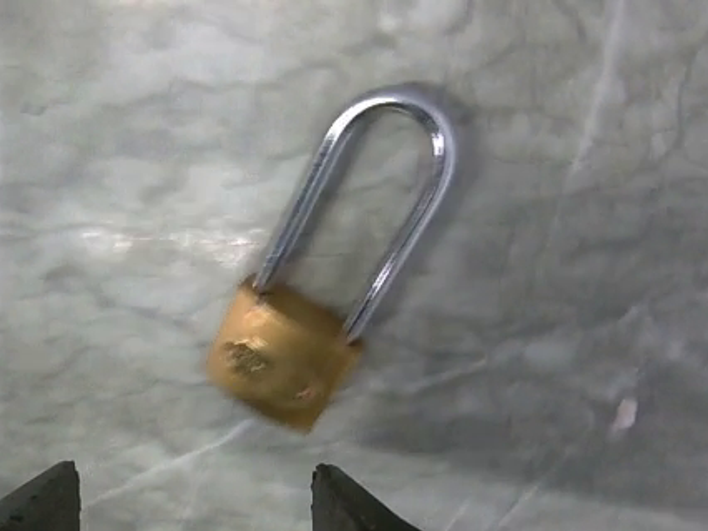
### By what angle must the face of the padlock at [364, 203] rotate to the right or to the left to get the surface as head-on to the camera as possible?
Turn it 14 degrees to the right

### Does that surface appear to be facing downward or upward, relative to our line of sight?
Downward

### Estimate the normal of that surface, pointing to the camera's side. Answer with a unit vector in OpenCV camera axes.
x=-0.24, y=0.35, z=-0.90

